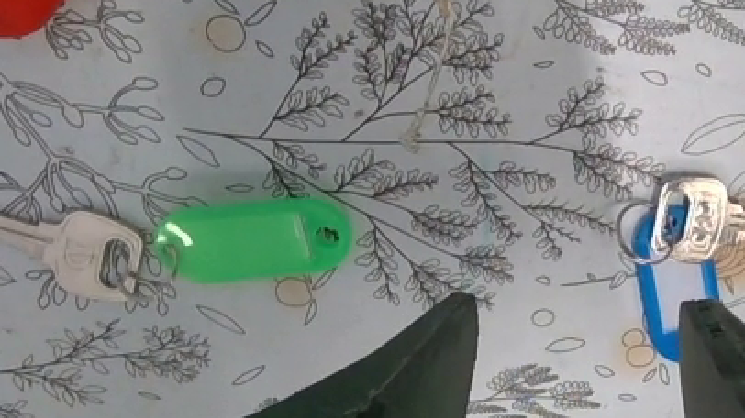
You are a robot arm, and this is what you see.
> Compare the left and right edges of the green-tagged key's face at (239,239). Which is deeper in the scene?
The left edge.
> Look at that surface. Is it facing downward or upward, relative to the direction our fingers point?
Upward.
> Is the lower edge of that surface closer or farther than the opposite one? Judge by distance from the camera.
Farther.
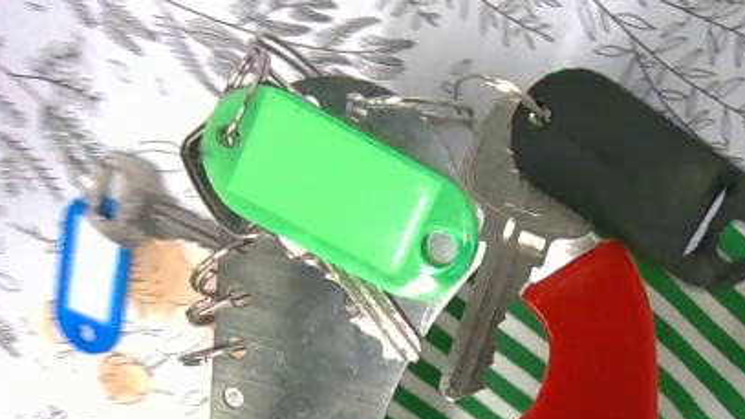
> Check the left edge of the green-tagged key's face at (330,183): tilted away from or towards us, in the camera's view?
Away from us.
